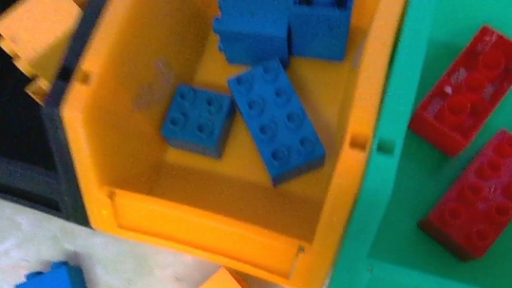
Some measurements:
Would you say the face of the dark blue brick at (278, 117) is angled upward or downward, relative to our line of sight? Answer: Up
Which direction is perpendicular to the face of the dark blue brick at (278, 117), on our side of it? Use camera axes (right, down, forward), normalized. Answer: [-0.16, -0.39, -0.91]
